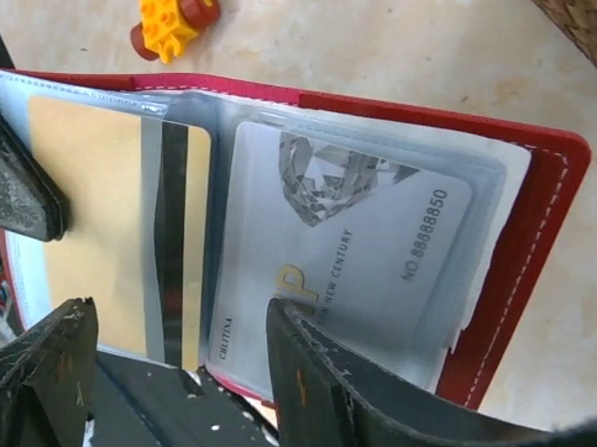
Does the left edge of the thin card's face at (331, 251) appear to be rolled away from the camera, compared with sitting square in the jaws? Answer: yes
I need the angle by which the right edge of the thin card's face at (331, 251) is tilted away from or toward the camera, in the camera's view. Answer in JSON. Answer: {"direction": "toward", "degrees": 19}
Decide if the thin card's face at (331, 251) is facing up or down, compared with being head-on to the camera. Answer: down
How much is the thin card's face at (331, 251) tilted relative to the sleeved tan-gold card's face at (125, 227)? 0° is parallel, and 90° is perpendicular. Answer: 6 deg
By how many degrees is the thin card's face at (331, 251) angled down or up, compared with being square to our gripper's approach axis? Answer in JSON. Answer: {"direction": "up", "degrees": 23}
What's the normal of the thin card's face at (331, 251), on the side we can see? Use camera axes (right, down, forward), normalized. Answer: (-0.34, 0.37, -0.86)
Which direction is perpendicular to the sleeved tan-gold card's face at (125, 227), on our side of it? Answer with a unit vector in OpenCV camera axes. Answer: (-0.24, 0.41, -0.88)
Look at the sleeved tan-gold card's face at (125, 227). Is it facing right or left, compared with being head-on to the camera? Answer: left
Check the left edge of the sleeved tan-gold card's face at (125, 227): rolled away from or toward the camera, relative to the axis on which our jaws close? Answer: away
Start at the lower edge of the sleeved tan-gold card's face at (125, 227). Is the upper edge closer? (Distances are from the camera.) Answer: yes
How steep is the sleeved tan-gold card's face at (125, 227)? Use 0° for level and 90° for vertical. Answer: 33 deg
